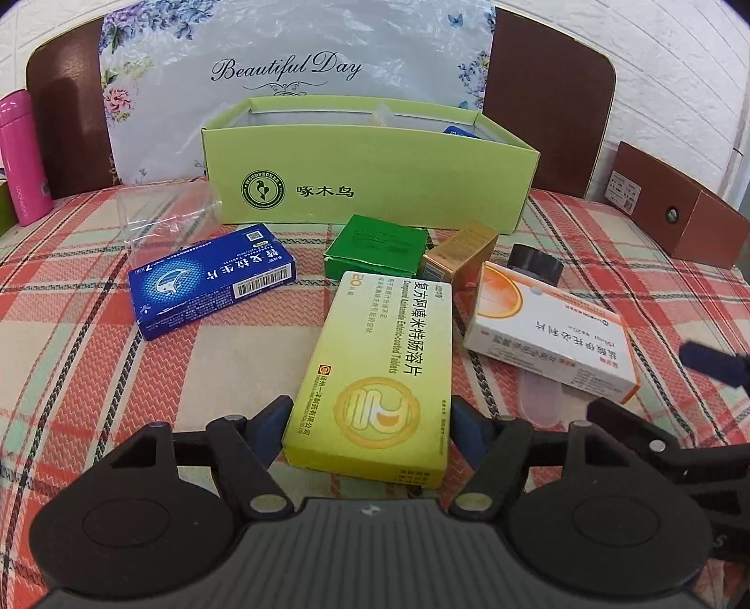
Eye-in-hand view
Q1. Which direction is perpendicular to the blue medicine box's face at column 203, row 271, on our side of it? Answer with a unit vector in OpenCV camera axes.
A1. (0.13, -0.70, -0.70)

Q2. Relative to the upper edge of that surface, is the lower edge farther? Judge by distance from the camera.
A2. no

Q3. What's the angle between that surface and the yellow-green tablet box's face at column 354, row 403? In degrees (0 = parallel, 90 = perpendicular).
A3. 6 degrees

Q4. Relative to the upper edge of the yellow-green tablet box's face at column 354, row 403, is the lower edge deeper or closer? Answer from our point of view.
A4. closer

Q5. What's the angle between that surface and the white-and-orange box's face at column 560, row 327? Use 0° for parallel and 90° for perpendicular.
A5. 6 degrees

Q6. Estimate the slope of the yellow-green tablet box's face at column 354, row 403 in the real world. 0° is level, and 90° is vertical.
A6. 5 degrees

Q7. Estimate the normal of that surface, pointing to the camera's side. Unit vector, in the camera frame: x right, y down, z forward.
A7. (0.02, -0.70, -0.71)

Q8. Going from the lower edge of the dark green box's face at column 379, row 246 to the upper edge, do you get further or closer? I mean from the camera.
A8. further

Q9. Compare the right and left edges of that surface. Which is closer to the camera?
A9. the left edge

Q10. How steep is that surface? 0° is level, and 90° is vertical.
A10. 1 degree

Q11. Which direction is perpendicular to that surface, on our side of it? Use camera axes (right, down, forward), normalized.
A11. (0.10, -0.72, -0.69)

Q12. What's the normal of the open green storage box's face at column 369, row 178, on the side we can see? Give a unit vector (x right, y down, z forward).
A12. (0.09, 0.69, -0.72)

